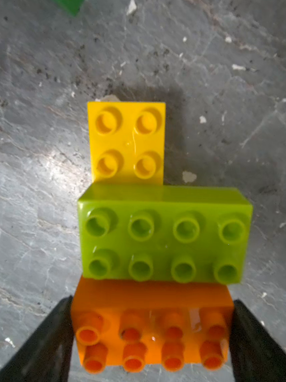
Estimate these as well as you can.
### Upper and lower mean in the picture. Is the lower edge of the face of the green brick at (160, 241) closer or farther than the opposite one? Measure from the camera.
farther

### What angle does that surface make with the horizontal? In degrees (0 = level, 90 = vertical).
1°

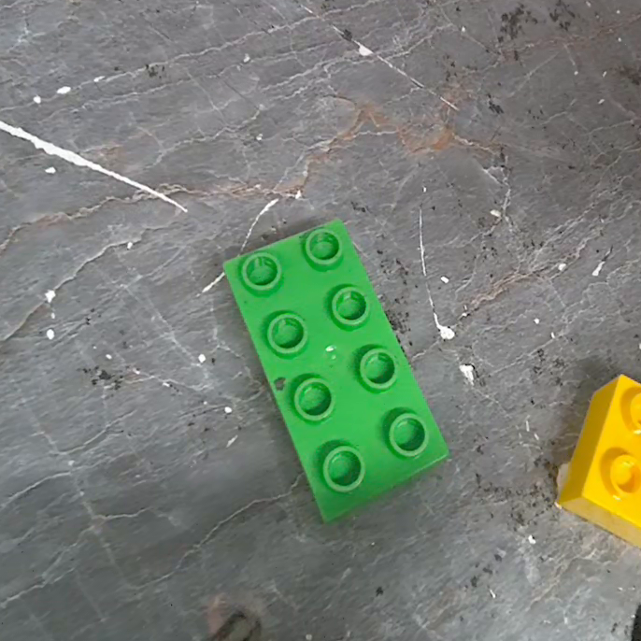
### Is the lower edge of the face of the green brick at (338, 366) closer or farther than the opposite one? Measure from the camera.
closer

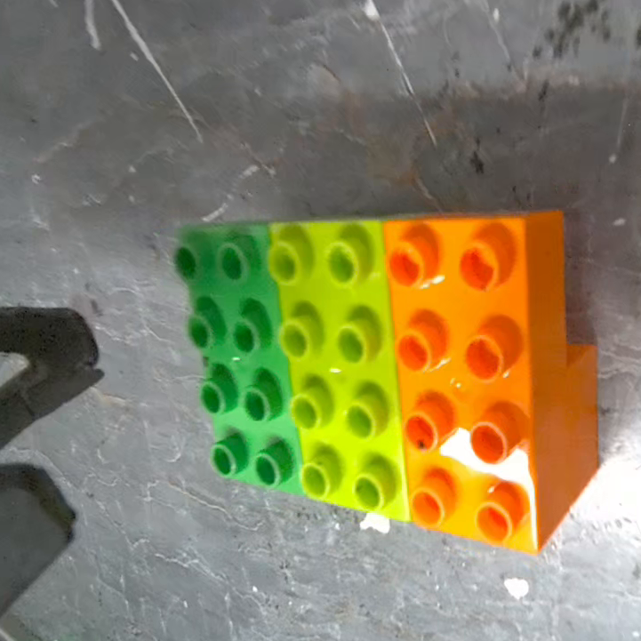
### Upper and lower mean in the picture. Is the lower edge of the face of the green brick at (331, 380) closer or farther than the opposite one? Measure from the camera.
farther

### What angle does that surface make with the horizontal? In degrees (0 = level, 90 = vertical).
2°

